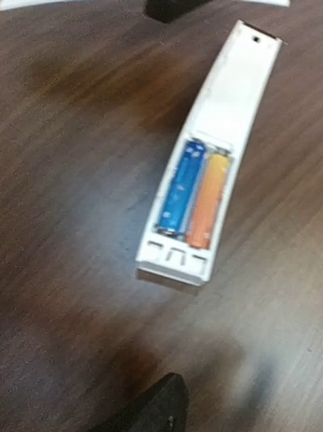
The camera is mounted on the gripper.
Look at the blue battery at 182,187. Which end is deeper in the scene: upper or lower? the upper end
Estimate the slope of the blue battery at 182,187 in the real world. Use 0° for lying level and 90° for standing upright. 0°
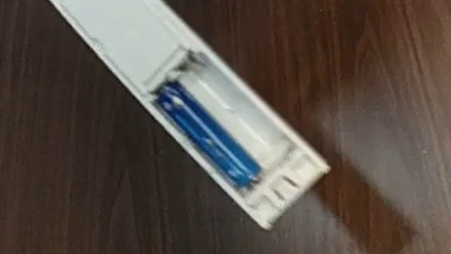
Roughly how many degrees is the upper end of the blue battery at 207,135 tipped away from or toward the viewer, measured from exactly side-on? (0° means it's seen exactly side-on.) away from the viewer by 7°
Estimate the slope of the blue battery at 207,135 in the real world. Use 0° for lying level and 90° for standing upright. 21°
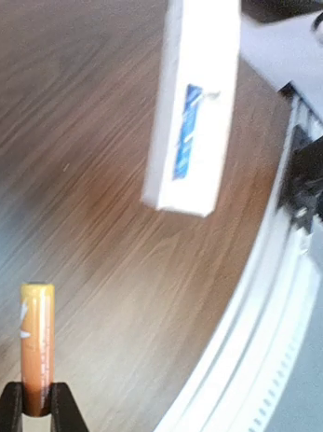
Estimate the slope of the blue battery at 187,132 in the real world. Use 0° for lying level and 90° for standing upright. 32°
